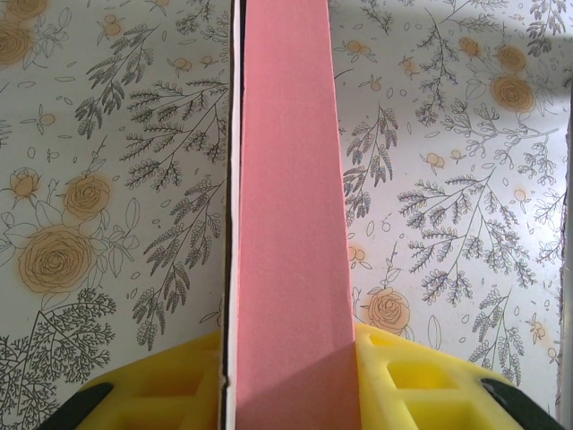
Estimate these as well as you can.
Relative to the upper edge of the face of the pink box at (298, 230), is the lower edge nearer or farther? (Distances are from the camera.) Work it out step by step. Normal (right, down, forward): [0.12, -0.35, -0.93]
Result: Nearer.
